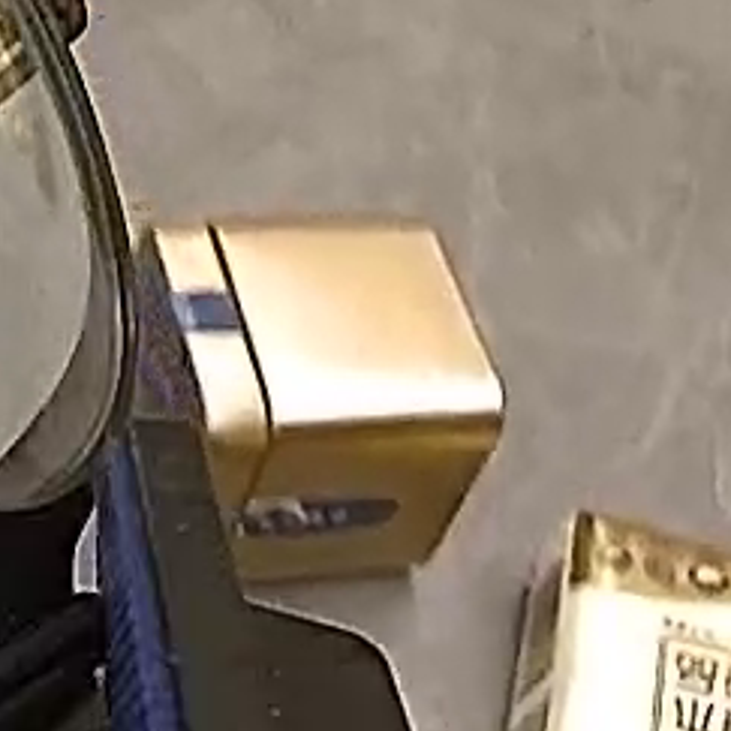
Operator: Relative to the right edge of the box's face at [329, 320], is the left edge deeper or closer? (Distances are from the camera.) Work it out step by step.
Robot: Normal (right, down, forward): (0.32, -0.62, -0.71)
Result: closer
